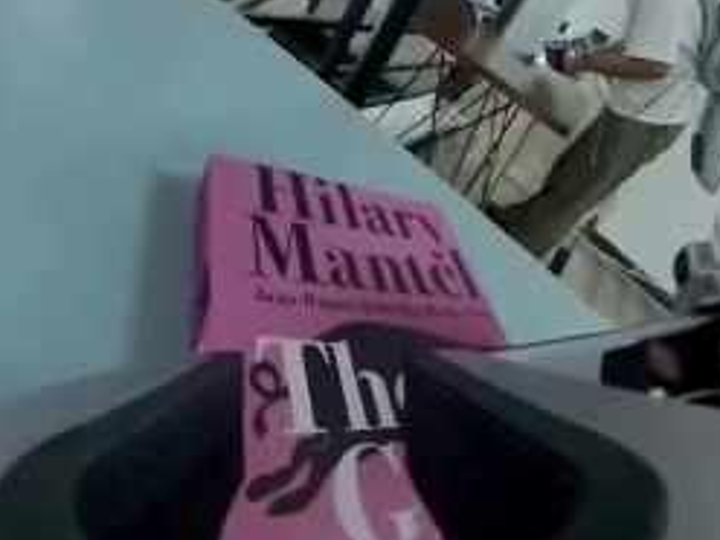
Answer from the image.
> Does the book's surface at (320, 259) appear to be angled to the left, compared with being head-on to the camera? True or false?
False
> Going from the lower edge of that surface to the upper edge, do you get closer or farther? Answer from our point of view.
Farther
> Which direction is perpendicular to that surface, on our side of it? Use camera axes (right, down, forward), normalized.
x=0.44, y=-0.61, z=-0.66
